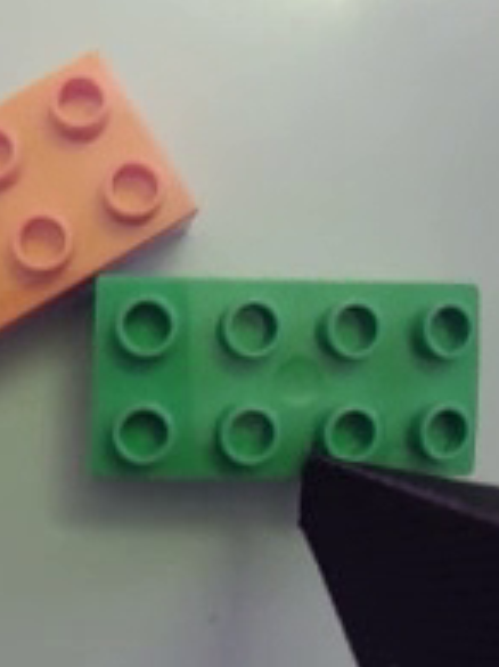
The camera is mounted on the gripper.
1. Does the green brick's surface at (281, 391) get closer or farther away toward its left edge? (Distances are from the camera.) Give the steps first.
Normal (right, down, forward): x=0.16, y=0.01, z=-0.99
Result: closer
